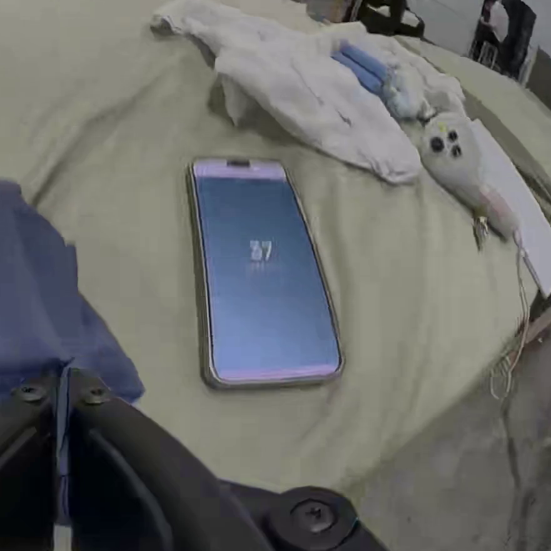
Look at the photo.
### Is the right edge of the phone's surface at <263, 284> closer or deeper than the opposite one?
deeper

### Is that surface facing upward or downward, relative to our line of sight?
upward

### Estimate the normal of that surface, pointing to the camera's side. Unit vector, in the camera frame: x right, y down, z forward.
(0.35, -0.53, -0.77)

